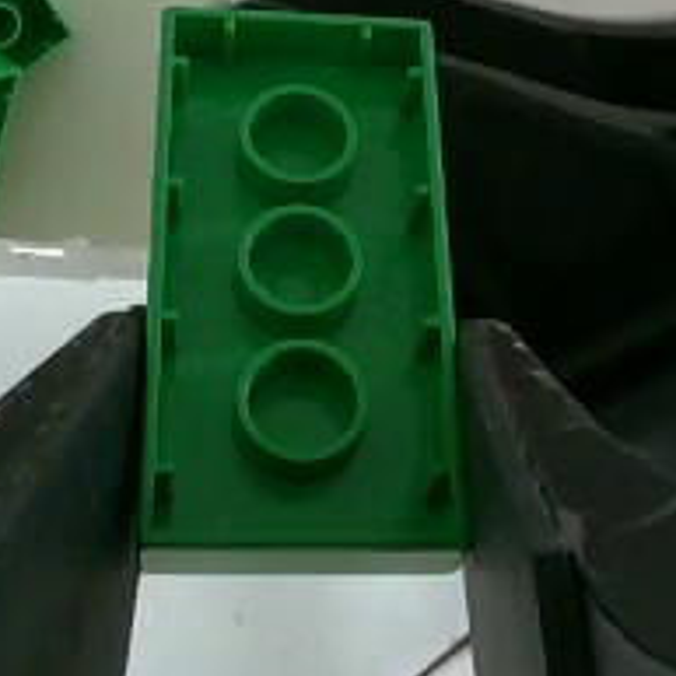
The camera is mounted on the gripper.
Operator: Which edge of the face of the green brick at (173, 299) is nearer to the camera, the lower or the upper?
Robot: The lower edge
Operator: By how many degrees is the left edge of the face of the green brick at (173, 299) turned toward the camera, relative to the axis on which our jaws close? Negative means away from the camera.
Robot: 7
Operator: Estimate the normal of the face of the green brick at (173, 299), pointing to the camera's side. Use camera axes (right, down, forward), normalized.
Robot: (0.09, -0.44, -0.89)
